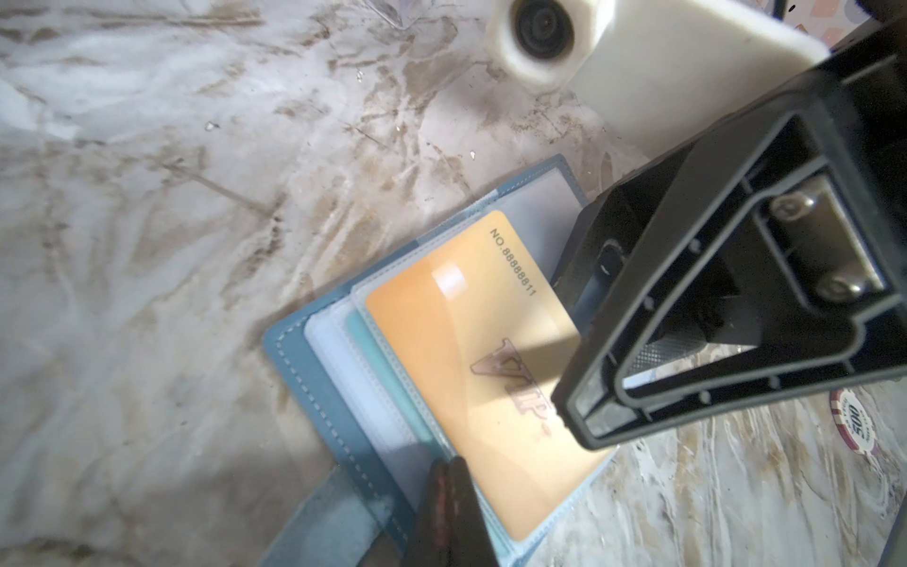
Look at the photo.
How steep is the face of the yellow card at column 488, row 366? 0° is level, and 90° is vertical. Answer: 16 degrees
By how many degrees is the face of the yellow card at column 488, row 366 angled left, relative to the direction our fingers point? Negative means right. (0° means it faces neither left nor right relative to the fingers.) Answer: -11
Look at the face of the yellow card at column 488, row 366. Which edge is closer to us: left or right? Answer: left
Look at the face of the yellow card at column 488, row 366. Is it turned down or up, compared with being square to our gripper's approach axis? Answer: up
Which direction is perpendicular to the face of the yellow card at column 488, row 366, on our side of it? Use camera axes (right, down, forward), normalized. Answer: (0.19, -0.17, -0.97)
